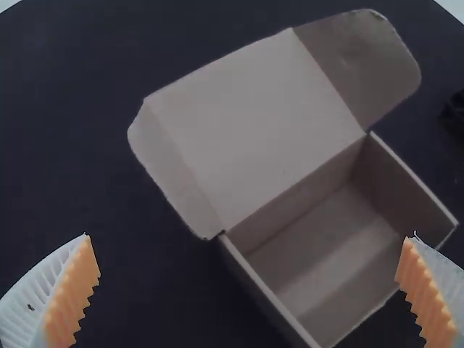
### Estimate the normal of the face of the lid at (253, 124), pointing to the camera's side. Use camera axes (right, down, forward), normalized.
(0.22, -0.17, -0.96)

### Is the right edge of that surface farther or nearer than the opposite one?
farther

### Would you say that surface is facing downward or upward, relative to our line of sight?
upward

